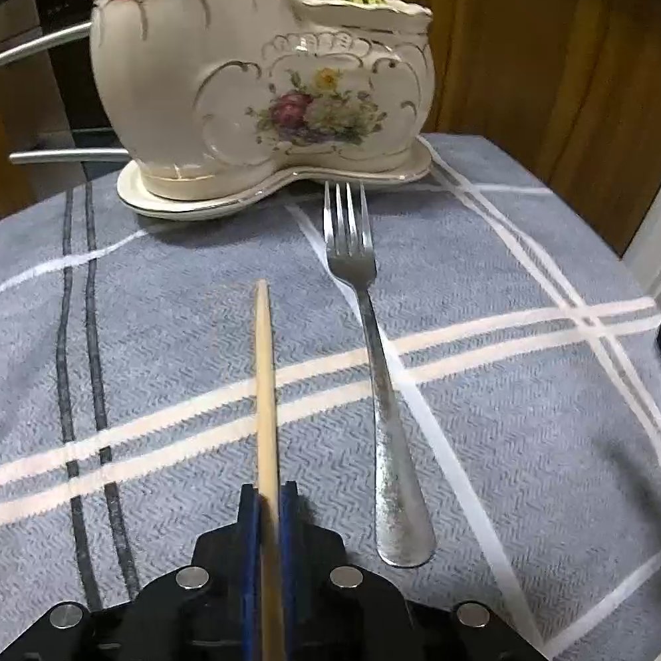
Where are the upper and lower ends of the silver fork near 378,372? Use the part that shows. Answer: 331,181 and 407,567
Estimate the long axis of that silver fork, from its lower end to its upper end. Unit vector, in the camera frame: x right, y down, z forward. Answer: (-0.11, -0.77, 0.62)
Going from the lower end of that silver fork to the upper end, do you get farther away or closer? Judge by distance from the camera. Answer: Farther away.
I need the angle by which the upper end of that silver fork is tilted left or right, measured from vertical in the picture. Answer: 11 degrees left.
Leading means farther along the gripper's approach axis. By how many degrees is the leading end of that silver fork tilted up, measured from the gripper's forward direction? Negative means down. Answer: 45
